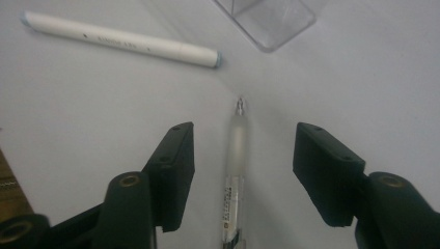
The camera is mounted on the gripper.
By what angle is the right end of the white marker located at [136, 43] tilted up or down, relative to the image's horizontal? 12 degrees down
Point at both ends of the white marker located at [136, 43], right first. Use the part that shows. [220, 60] and [21, 19]
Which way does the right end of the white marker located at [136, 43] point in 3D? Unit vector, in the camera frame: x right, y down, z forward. (0.97, 0.22, -0.05)
